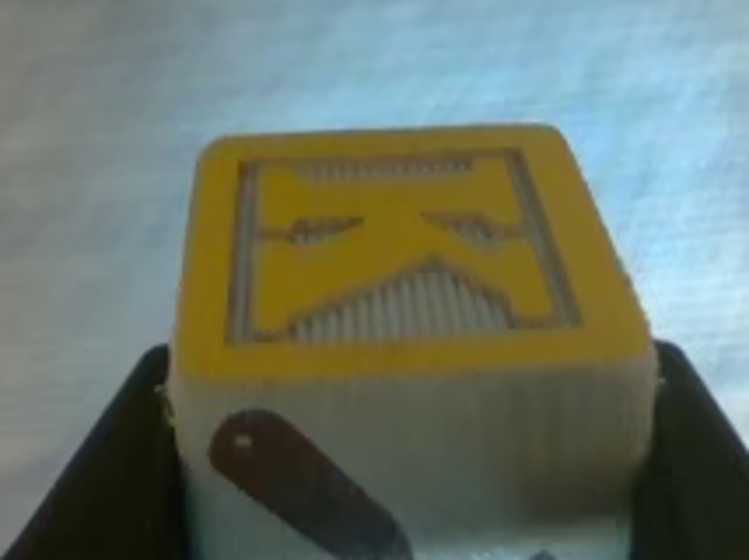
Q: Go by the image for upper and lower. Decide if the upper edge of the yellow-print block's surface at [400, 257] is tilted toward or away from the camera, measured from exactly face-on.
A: away
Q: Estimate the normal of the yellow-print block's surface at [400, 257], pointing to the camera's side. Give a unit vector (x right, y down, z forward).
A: [-0.02, -0.75, -0.66]
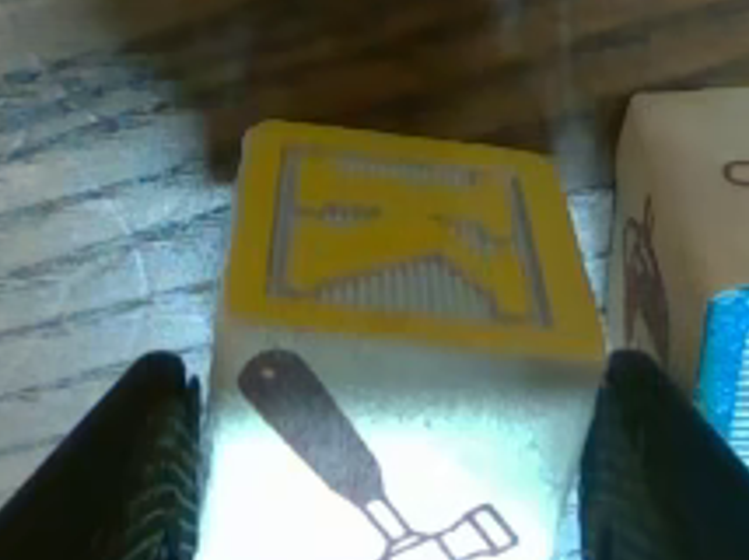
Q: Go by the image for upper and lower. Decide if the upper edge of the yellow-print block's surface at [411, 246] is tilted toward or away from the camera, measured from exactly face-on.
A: away
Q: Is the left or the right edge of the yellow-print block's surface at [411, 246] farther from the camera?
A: right
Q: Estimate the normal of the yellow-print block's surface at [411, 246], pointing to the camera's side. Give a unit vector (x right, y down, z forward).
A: [0.12, -0.73, -0.67]
